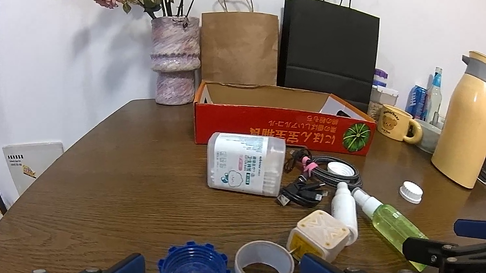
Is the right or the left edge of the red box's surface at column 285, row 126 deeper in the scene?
Right.

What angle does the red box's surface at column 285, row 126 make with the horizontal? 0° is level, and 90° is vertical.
86 degrees.

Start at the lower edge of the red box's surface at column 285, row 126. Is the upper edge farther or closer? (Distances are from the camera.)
Closer.

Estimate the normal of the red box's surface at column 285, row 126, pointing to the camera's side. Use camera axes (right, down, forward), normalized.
[0.08, 0.43, -0.90]

